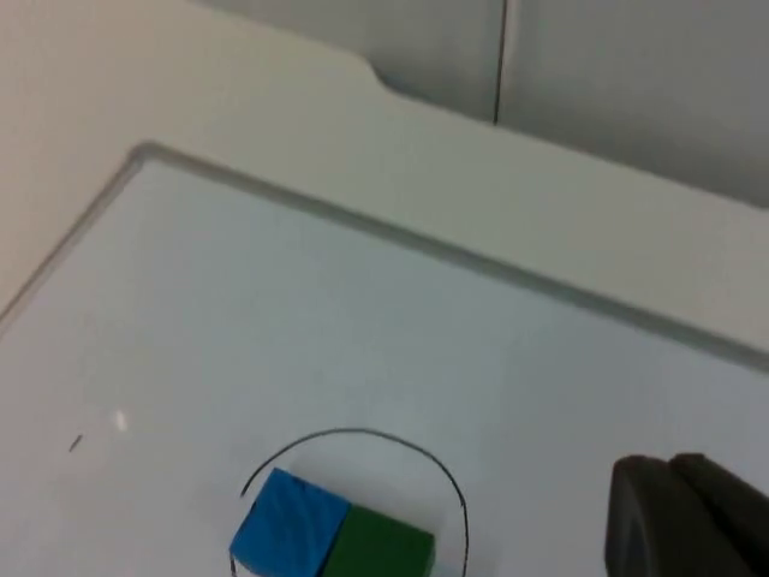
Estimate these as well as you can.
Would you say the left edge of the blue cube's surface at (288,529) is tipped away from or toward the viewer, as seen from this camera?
away
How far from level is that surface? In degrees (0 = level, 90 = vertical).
4°
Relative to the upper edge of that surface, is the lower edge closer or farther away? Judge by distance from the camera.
closer
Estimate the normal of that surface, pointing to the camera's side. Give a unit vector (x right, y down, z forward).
x=-0.12, y=-0.50, z=-0.86
